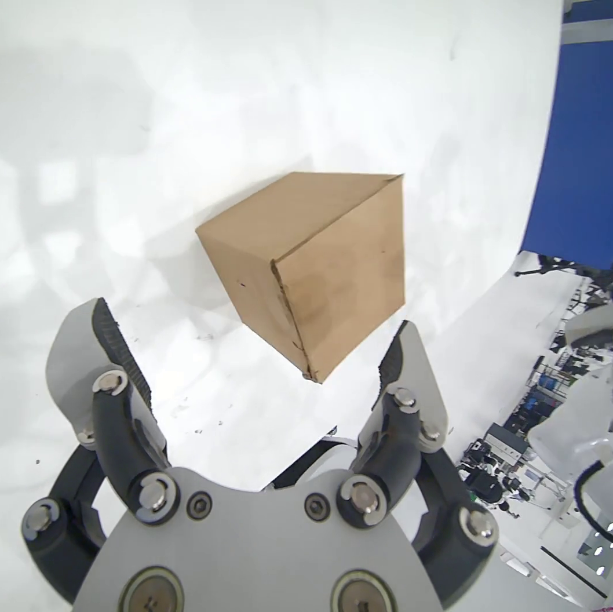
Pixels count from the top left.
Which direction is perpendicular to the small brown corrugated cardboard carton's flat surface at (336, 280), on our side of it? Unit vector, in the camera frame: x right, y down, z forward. (0.66, 0.35, -0.67)
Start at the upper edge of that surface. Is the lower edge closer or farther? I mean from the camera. Farther
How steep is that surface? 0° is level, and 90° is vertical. 1°
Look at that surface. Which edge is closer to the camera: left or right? The left edge
